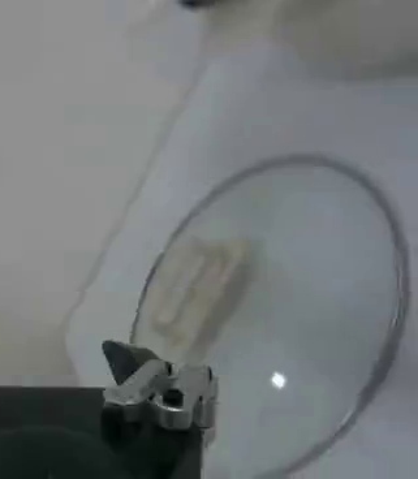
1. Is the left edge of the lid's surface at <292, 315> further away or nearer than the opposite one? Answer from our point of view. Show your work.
Normal (right, down, forward): (-0.77, -0.30, -0.56)
Result: further away
